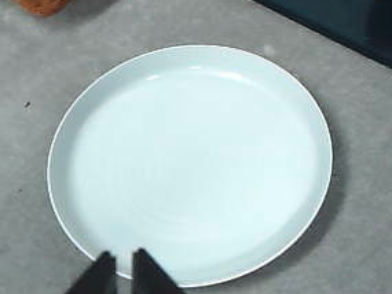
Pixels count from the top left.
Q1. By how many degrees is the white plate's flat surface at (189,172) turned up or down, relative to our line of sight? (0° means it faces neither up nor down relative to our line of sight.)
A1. up by 30°

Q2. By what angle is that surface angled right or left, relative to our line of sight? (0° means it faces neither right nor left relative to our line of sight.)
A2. left by 8°

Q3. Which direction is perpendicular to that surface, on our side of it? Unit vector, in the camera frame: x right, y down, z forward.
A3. x=-0.11, y=-0.53, z=-0.84

